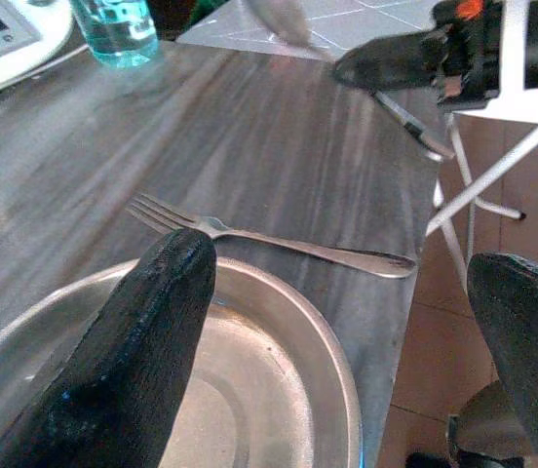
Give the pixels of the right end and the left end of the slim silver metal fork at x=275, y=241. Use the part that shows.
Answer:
x=414, y=272 and x=126, y=208
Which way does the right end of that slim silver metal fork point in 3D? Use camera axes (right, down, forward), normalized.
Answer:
x=0.93, y=0.21, z=-0.30
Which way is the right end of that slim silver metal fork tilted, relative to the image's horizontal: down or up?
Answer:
Down.
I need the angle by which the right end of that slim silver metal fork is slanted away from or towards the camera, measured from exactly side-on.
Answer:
Towards the camera by 19 deg.
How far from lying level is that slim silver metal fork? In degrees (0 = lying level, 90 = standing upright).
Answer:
1 deg.
